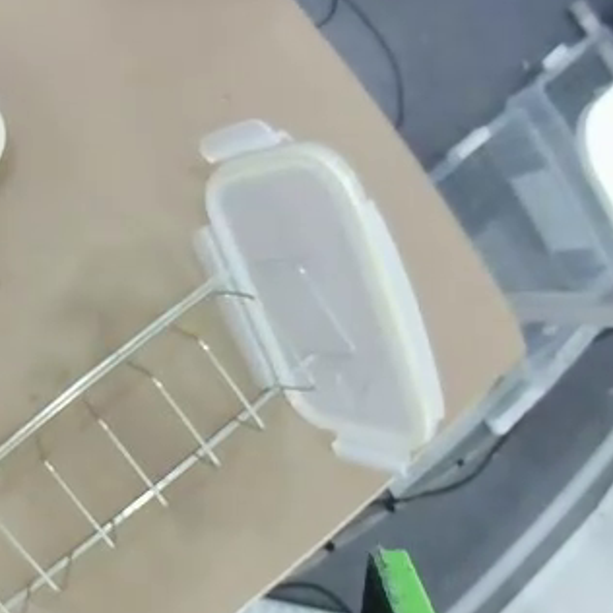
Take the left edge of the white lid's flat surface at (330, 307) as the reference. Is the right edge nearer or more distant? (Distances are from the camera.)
nearer

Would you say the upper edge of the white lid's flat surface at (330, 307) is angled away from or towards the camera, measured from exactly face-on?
towards

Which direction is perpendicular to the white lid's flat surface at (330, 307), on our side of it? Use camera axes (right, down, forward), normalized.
x=-0.74, y=0.47, z=-0.49

